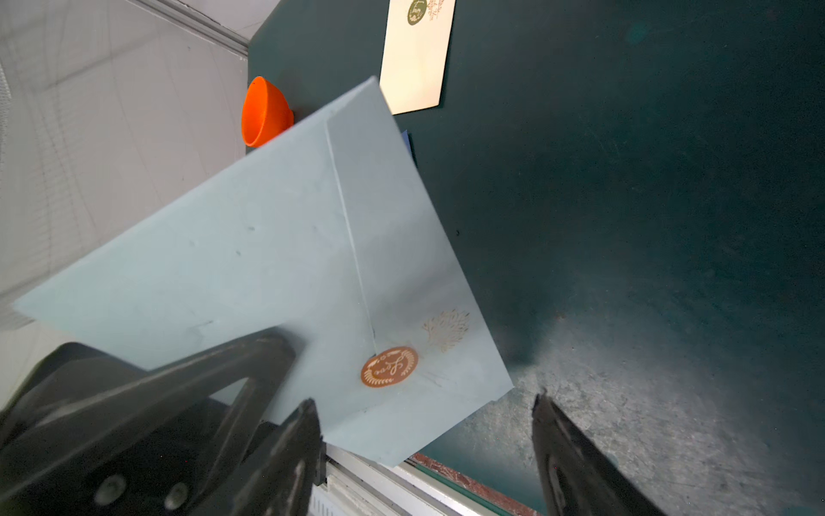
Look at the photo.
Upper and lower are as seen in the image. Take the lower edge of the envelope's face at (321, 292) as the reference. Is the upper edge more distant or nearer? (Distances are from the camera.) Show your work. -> Normal (right, down, forward): (0.38, 0.54, -0.75)
Result: nearer
